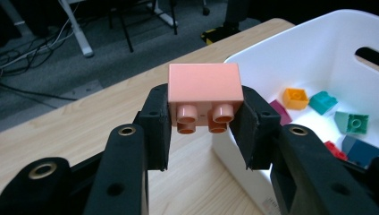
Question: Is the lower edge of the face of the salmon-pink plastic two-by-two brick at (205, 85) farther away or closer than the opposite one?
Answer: Closer

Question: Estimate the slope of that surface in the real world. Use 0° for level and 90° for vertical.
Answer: 16°

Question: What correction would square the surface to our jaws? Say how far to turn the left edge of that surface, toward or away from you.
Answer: Turn it away from me by 2°

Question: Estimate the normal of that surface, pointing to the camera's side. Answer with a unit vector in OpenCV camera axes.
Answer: x=0.03, y=-0.40, z=-0.91

